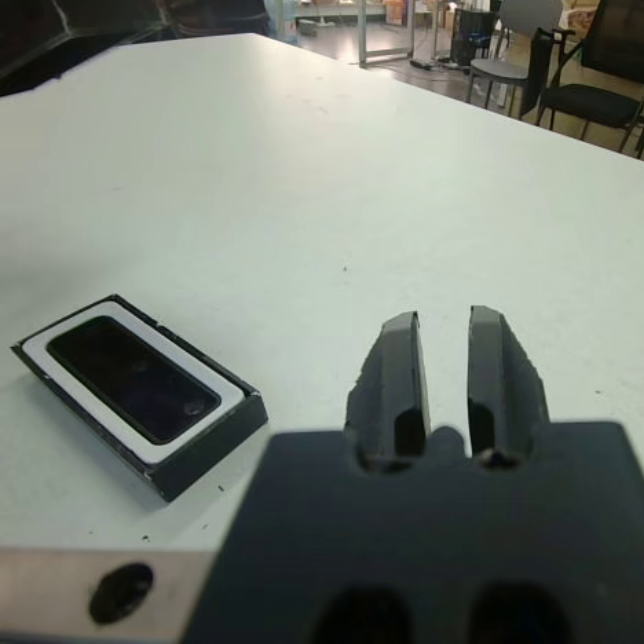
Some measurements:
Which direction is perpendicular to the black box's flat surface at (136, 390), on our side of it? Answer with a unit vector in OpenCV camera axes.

(-0.07, -0.76, -0.65)

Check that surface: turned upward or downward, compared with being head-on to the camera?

up

